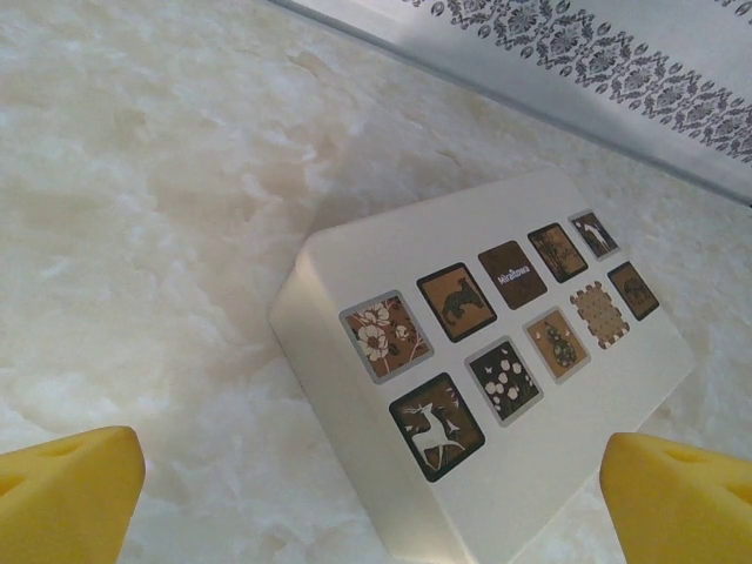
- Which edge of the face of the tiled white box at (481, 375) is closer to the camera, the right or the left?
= the left edge
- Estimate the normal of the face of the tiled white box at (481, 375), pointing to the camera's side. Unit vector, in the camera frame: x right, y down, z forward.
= [0.42, -0.44, -0.80]
